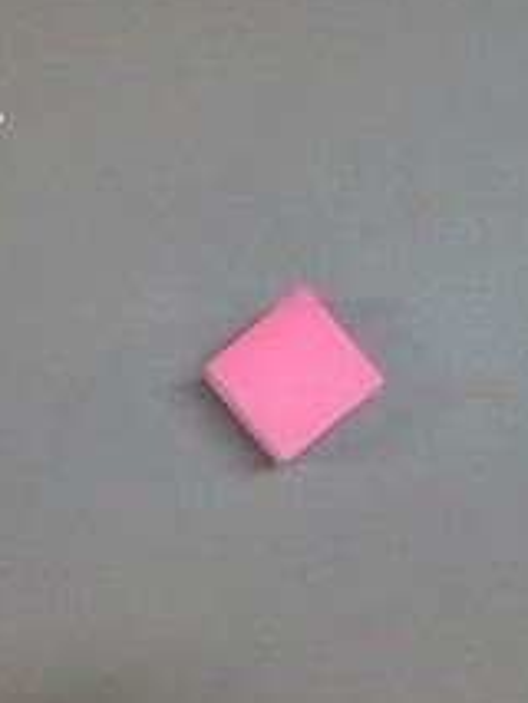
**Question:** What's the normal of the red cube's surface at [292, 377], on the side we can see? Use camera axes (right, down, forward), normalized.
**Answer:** x=0.06, y=-0.12, z=-0.99

